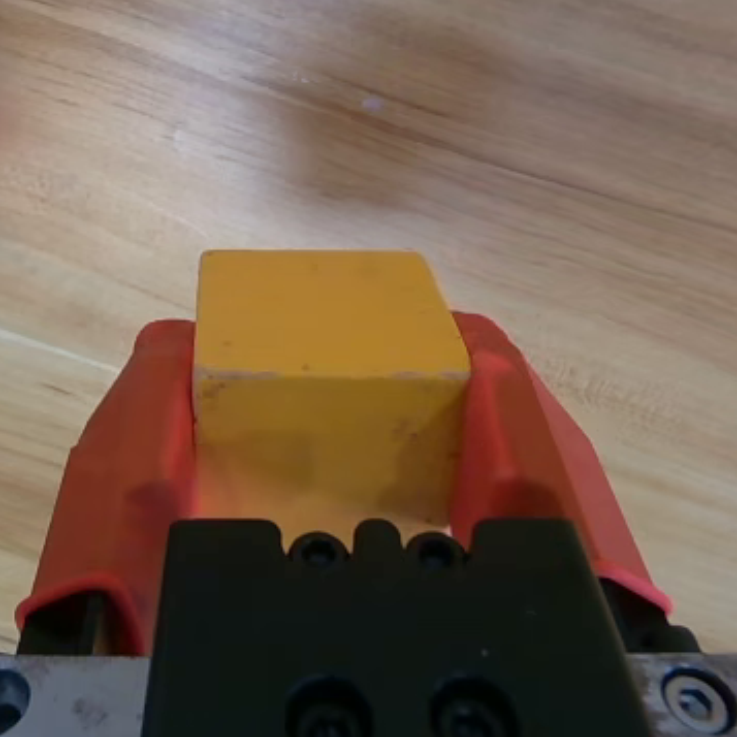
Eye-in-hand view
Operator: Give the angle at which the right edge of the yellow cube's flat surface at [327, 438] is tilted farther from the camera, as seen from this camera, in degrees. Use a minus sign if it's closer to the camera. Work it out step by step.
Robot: Normal (right, down, forward): (0.10, 0.60, -0.80)
Result: 4
